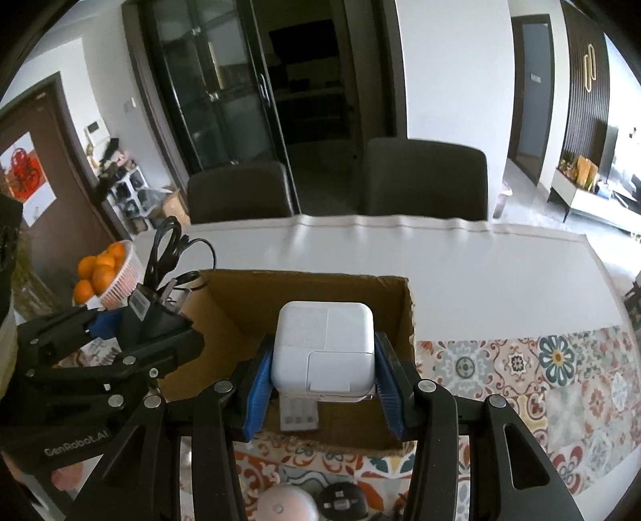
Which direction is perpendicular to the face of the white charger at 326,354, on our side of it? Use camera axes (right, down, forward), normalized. [-0.02, -0.63, -0.77]
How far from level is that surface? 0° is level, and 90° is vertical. 10 degrees
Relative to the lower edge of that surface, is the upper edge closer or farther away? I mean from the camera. farther away
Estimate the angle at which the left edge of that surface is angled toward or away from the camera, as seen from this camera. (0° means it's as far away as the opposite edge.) 0 degrees
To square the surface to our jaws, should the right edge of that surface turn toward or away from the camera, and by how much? turn it 1 degree away from the camera
